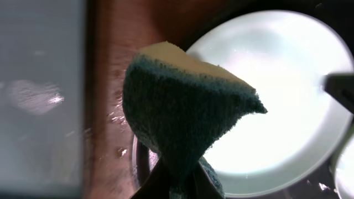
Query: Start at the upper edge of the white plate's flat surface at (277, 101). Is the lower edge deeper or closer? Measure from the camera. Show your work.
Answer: Normal (right, down, forward): x=0.05, y=0.32, z=-0.95
Result: Deeper
